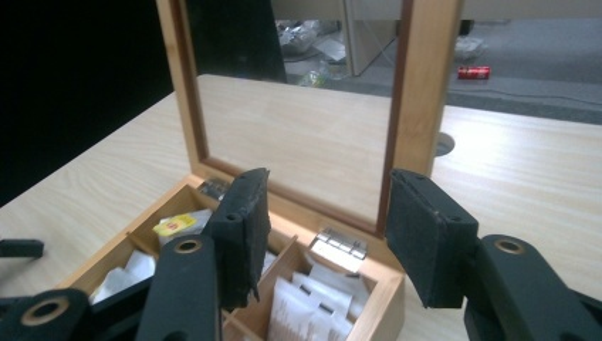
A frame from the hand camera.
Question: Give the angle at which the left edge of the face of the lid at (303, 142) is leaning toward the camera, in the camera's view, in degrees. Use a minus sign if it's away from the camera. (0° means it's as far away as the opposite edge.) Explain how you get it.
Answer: Normal (right, down, forward): (-0.63, 0.33, -0.71)
Result: -40

